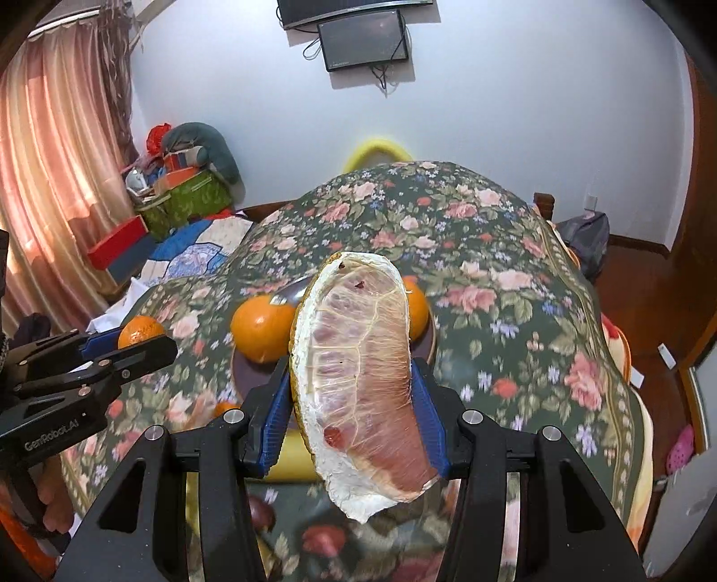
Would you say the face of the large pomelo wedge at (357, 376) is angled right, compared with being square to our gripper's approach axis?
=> yep
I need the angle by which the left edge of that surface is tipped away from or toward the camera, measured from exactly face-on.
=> 19° toward
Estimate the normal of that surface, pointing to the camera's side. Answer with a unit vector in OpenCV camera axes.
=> [0.32, -0.34, -0.88]
